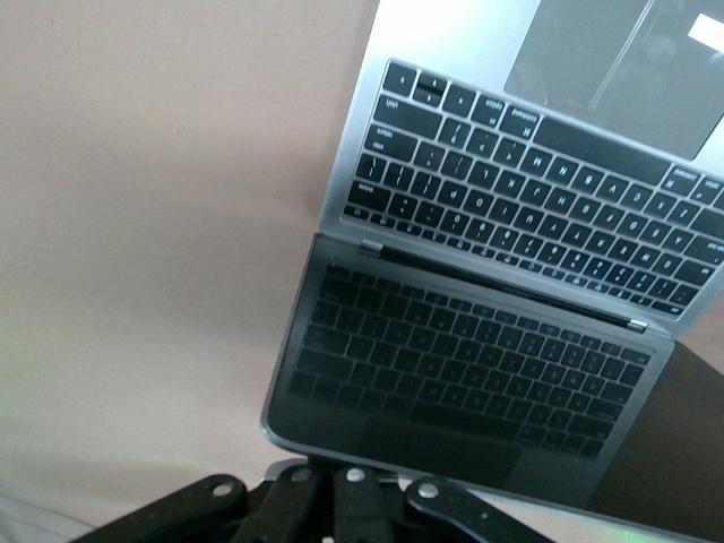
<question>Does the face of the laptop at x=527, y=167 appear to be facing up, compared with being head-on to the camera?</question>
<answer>no</answer>
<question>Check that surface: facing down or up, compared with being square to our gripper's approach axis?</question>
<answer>down</answer>
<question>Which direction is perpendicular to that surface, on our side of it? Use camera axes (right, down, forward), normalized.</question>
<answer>[-0.02, 0.47, -0.88]</answer>
